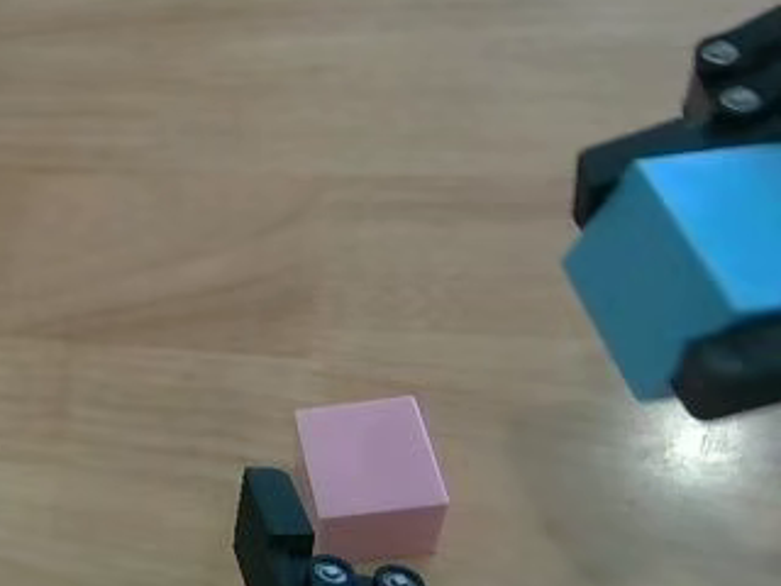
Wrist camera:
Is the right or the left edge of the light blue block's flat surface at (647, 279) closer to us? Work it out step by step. Normal (right, down, forward): [-0.91, 0.14, -0.39]
Result: The right edge
